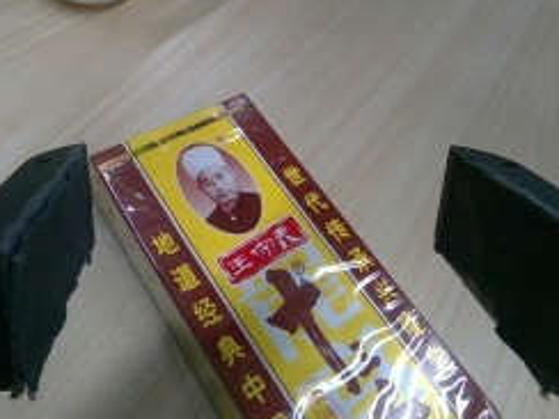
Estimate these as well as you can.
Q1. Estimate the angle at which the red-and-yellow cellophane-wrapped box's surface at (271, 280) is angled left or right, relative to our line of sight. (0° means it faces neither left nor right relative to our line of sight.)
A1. Right by 17°

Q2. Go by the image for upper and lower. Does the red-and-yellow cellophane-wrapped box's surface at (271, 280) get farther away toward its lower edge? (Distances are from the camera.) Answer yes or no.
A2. No

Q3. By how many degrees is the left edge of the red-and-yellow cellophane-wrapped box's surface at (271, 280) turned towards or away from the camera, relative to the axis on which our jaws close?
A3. Towards by 11°

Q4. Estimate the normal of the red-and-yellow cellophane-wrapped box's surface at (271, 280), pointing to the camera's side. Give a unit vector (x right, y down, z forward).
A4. (0.28, -0.45, -0.85)

